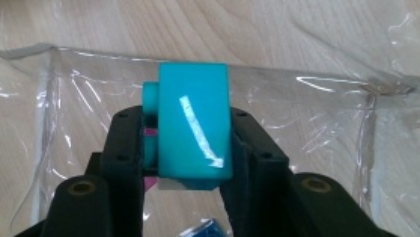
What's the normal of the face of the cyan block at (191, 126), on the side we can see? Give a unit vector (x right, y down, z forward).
[0.09, -0.31, -0.95]

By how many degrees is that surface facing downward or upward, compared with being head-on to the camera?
Upward by 16°.

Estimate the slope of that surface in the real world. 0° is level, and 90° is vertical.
21°.

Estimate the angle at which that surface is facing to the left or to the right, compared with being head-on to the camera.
To the right by 3°.

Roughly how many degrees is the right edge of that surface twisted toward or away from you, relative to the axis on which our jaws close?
Toward me by 4°.

